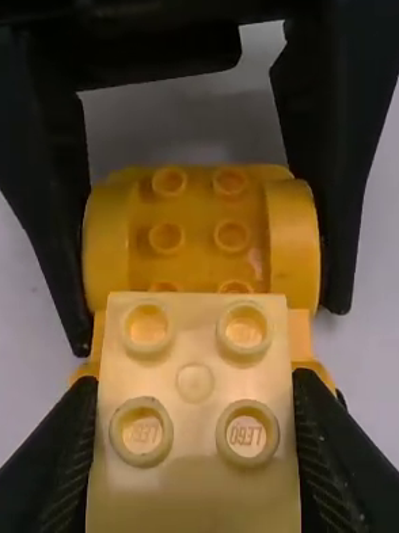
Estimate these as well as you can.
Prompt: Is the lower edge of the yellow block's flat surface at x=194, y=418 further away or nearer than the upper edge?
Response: nearer

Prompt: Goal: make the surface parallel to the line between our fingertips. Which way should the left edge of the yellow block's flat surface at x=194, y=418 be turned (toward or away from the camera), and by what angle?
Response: 0 degrees

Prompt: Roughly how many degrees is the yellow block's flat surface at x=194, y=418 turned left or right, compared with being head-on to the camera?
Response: 0 degrees

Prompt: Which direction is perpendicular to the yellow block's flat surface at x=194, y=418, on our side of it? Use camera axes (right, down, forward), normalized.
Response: (0.01, -0.40, -0.92)

